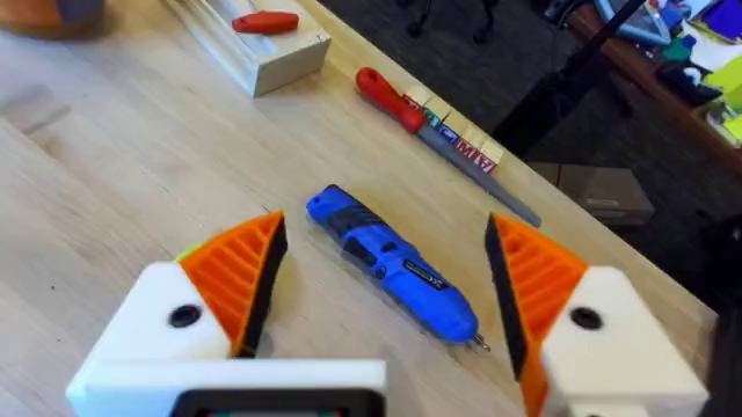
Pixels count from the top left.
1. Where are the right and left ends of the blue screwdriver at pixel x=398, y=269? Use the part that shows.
x=487, y=351 and x=316, y=192
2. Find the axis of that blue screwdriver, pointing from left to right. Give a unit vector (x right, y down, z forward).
[0.73, 0.66, -0.18]
